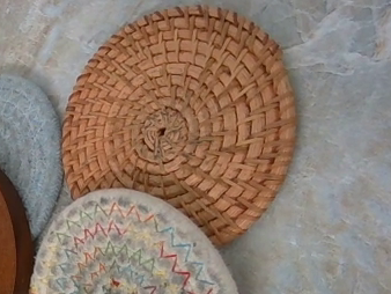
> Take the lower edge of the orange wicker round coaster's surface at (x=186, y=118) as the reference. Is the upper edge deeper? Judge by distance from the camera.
yes
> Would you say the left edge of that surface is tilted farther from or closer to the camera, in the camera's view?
farther
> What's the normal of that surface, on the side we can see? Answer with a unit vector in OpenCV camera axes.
x=-0.41, y=-0.14, z=-0.90
